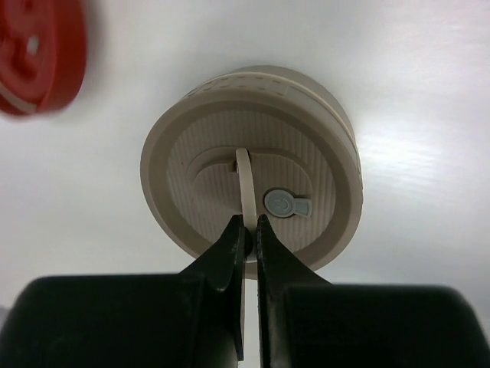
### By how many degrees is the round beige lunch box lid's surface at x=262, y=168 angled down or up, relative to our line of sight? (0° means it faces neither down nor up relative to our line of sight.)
25 deg down

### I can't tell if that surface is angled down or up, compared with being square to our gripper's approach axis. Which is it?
up

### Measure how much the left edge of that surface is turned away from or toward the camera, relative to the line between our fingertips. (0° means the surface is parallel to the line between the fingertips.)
9 deg away from the camera

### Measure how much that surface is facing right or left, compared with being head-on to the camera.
8 deg left

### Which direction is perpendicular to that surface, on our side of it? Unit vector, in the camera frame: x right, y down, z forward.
(-0.18, 0.46, -0.87)

